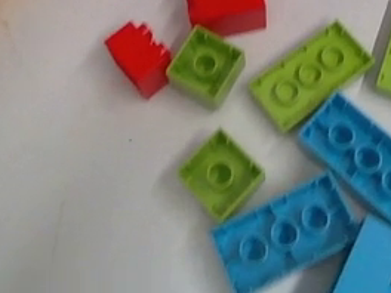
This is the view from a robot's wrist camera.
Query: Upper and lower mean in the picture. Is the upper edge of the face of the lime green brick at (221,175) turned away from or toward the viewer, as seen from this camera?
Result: Away.
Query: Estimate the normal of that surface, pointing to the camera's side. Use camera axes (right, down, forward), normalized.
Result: x=-0.15, y=-0.23, z=-0.96
